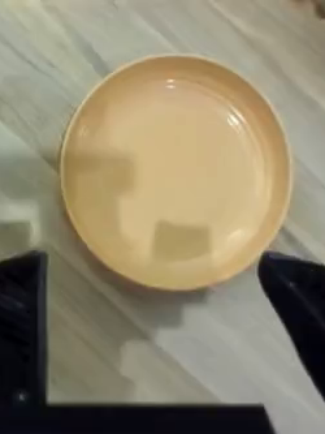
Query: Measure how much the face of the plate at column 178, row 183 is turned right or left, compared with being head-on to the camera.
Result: Right by 19 degrees
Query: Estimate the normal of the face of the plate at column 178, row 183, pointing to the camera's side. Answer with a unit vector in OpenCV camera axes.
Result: (0.29, -0.06, -0.96)
